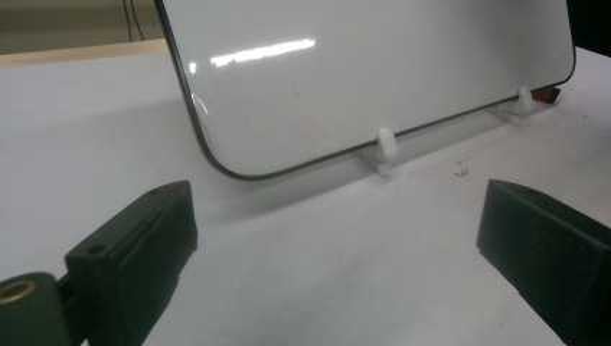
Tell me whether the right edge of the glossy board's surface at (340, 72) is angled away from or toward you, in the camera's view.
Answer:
away from me
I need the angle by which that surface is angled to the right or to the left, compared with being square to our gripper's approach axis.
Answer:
to the right by 26 deg
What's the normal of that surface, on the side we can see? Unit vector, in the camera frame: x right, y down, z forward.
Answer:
(0.41, 0.00, -0.91)
